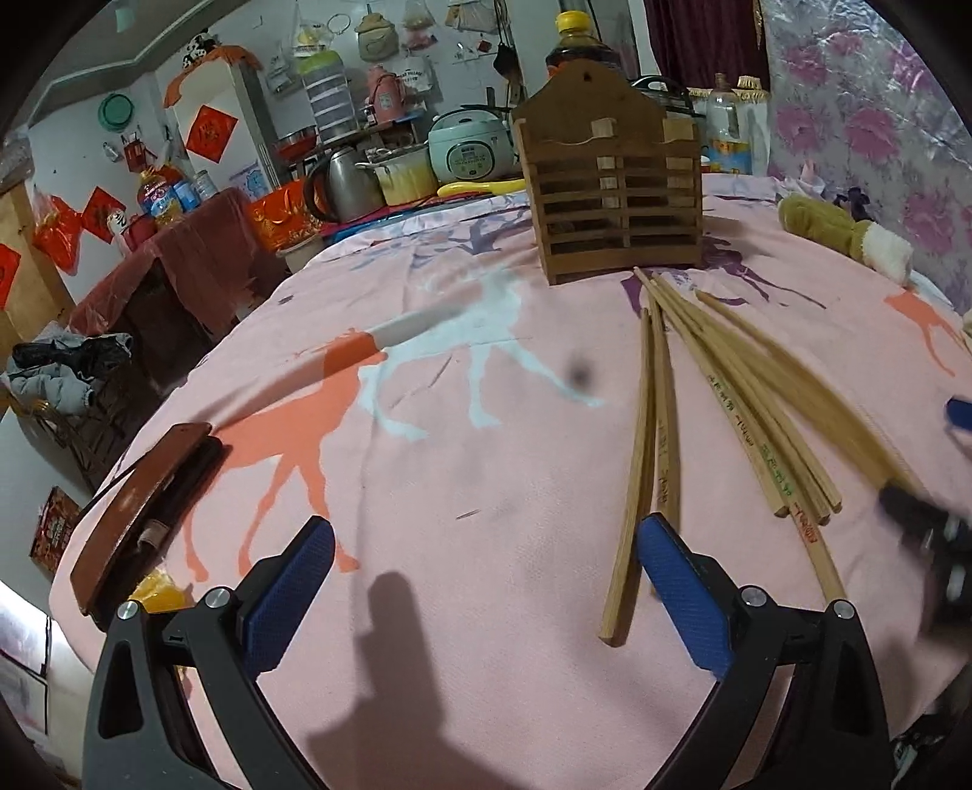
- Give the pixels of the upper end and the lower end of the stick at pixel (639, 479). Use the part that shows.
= (647, 309) and (609, 645)
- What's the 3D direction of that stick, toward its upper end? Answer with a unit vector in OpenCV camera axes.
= [0.35, -0.63, 0.69]
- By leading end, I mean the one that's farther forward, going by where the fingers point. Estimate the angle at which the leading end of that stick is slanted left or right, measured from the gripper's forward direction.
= Right by 23°
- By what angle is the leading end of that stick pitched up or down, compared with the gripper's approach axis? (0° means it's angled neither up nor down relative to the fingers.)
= Up by 30°
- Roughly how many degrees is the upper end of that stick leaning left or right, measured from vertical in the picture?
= Right by 6°
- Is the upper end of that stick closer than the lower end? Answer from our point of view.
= No
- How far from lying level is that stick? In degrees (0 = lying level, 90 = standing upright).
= 0°
